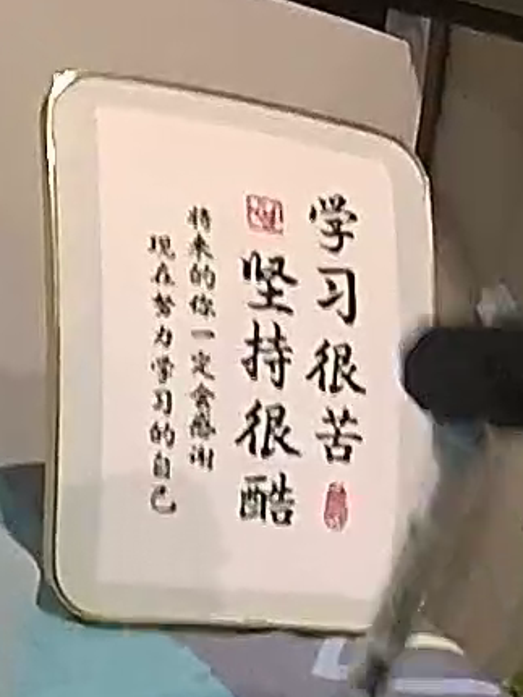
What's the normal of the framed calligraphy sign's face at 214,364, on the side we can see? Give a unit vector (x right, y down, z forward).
x=0.45, y=-0.10, z=-0.89
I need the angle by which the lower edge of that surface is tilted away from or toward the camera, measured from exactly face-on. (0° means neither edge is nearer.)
toward by 6°
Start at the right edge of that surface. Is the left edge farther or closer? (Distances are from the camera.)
closer
